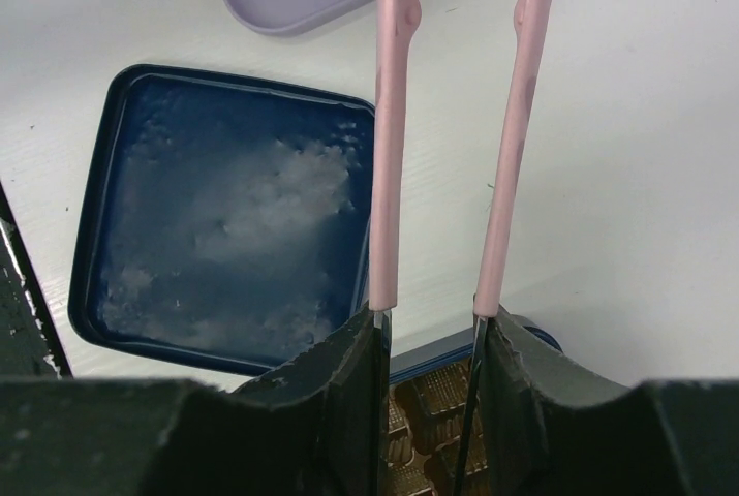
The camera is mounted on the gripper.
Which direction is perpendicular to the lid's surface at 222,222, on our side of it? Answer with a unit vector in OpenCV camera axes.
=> (-0.16, -0.03, -0.99)
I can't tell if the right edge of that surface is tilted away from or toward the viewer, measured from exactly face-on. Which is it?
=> toward
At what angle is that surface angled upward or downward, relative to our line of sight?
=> 5 degrees up
